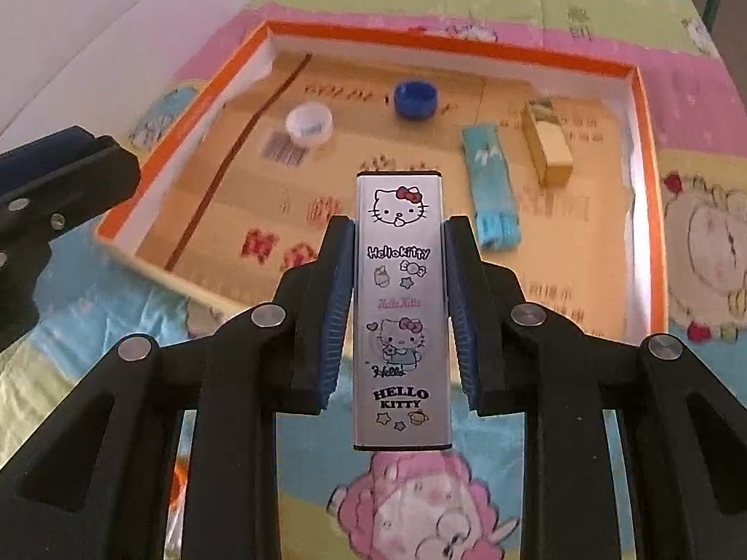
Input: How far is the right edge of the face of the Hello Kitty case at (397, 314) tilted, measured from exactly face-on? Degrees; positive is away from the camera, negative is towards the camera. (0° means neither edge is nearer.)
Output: -2
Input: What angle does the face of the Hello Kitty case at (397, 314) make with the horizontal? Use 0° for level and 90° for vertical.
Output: 13 degrees
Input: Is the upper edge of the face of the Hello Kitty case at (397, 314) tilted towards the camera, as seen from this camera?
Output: no
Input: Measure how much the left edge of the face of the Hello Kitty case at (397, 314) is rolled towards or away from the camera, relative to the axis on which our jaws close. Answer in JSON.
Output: {"direction": "away", "degrees": 2}
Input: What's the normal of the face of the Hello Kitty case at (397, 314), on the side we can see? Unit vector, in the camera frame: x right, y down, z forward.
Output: x=-0.09, y=-0.23, z=-0.97
